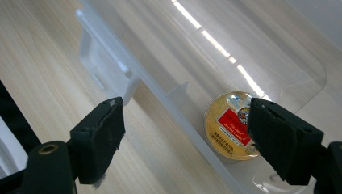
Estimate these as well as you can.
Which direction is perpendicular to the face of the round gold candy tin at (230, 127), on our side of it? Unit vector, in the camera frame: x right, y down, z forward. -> (-0.04, -0.17, -0.98)
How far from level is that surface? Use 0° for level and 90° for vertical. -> 0°
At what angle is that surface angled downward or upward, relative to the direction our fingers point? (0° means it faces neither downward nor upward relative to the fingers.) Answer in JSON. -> {"direction": "up", "degrees": 28}
